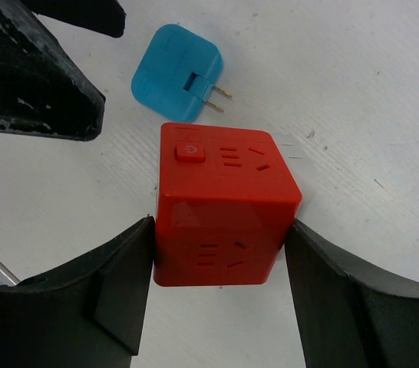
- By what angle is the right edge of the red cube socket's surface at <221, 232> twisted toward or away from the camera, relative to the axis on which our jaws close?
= 8° away
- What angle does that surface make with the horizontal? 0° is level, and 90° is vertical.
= 35°
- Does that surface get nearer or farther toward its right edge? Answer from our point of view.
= farther
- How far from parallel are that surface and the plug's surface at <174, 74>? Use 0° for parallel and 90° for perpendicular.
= 34°
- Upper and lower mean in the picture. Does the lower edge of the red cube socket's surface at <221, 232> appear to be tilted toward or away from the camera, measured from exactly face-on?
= away
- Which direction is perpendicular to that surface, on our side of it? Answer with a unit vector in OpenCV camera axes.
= x=0.10, y=0.58, z=-0.81
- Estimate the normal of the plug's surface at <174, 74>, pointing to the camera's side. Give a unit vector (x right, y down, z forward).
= x=-0.15, y=0.07, z=-0.99
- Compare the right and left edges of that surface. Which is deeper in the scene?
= left
